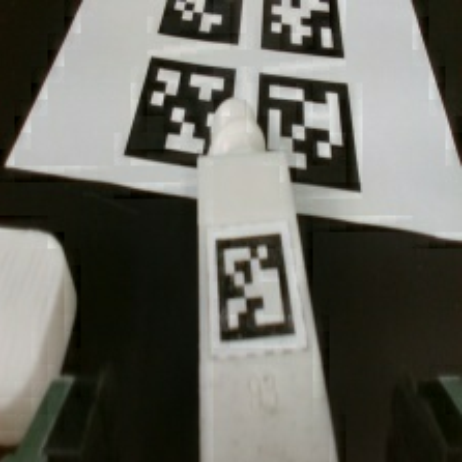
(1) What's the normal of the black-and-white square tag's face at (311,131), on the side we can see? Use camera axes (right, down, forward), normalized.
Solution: [0.02, -0.67, -0.74]
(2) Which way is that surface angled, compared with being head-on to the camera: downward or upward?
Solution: upward
